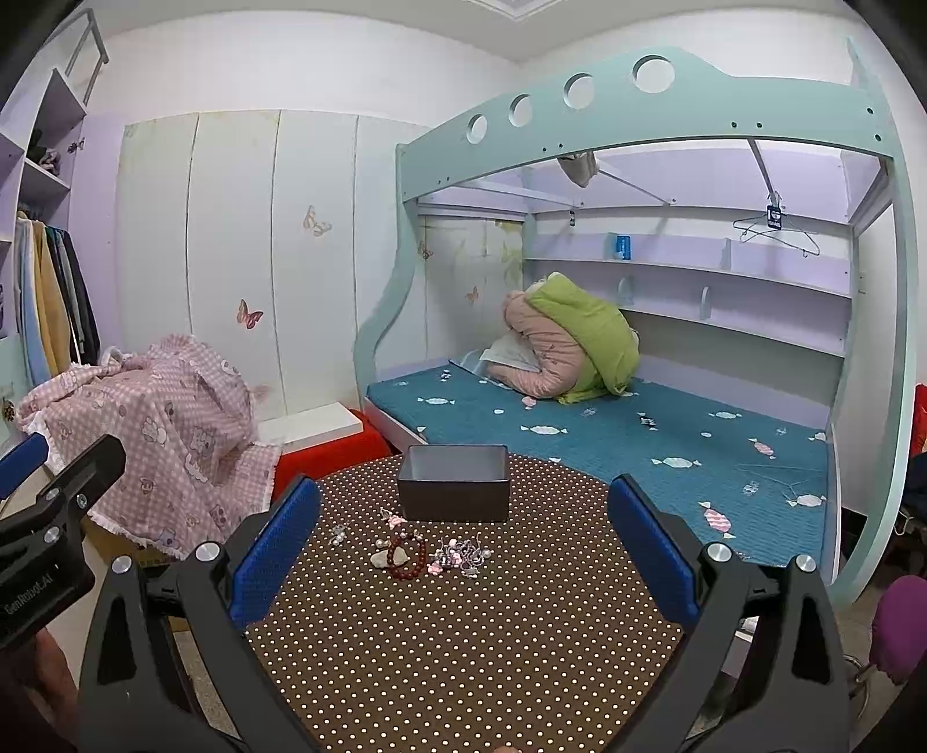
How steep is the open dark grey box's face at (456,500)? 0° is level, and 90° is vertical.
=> 90 degrees
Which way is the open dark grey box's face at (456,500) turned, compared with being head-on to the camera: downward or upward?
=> Downward
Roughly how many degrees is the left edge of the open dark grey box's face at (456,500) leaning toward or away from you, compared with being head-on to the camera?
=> 5 degrees away from me
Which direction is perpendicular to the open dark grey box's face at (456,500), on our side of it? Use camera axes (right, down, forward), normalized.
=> (-0.05, 0.31, -0.95)
